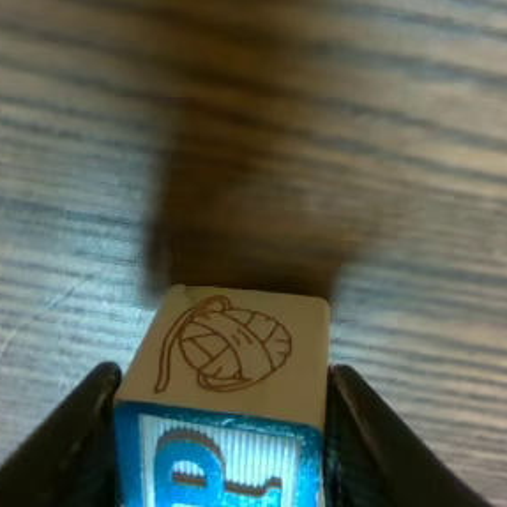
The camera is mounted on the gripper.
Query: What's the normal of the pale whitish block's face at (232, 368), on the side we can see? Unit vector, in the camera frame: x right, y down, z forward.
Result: (0.08, -0.87, -0.49)
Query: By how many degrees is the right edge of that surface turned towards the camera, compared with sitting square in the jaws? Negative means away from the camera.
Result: -3
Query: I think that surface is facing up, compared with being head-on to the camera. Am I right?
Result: Yes.
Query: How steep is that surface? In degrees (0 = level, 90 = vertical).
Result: 89 degrees.
